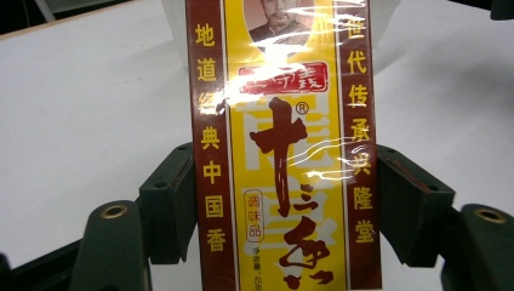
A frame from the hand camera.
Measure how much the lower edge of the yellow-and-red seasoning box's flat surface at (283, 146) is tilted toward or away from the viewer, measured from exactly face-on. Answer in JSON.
{"direction": "none", "degrees": 0}

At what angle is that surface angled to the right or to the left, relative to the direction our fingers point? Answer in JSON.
{"direction": "right", "degrees": 1}

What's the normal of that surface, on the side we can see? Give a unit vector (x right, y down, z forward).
[0.01, -0.01, -1.00]

